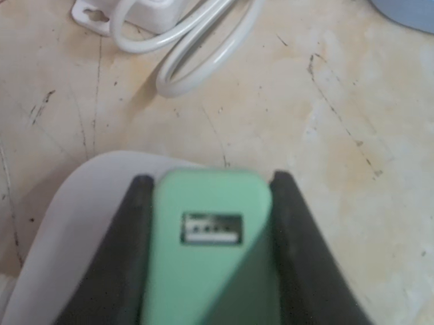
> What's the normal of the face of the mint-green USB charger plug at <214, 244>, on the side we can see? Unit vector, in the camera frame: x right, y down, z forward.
[0.09, -0.07, -0.99]
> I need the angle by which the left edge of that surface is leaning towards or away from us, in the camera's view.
towards by 5 degrees
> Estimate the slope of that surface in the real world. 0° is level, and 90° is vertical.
9 degrees
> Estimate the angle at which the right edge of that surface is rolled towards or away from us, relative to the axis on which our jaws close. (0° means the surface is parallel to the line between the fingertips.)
away by 4 degrees
